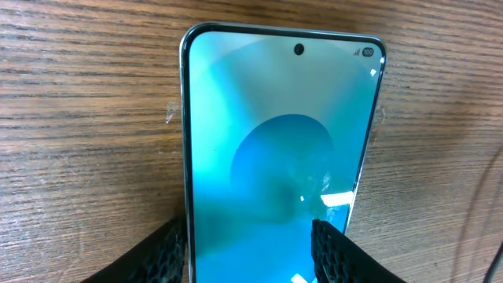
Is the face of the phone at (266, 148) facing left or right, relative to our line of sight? right
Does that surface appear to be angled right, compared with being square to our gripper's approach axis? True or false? true
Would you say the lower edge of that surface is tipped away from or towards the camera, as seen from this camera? away
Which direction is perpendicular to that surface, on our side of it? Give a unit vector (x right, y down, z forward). (0.29, 0.34, -0.89)
